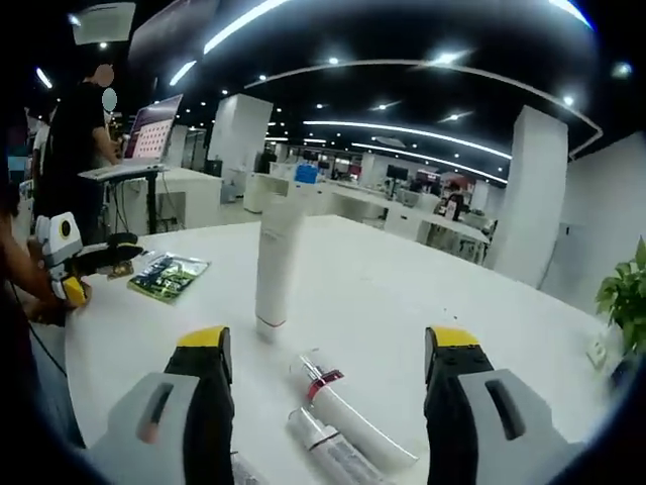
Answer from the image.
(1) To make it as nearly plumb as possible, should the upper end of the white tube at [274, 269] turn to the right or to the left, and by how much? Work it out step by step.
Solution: Ends: upper [285, 198]; lower [268, 340]
Axis, lower to upper (right, down, forward): (0.19, -0.94, -0.29)
Up: (0.20, -0.93, -0.32)
Result: 0 deg
